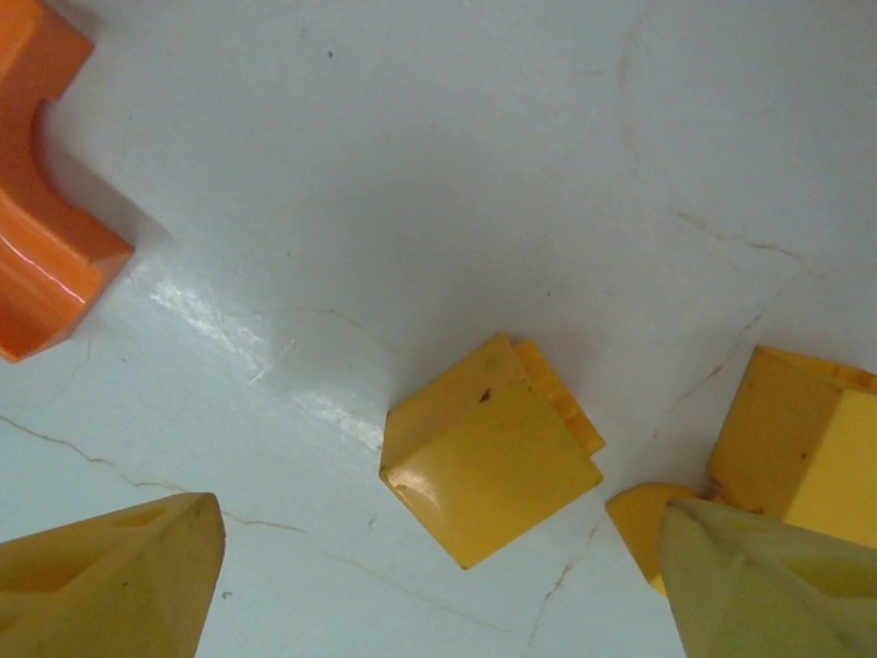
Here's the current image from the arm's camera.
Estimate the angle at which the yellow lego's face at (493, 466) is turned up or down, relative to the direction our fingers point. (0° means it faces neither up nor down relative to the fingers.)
12° up
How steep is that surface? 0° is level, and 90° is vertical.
2°
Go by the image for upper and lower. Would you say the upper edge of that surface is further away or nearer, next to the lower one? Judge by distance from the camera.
nearer
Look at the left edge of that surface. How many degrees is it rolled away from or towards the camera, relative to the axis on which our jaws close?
3° towards the camera
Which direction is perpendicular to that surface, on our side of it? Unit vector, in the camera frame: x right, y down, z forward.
[0.05, 0.25, -0.97]
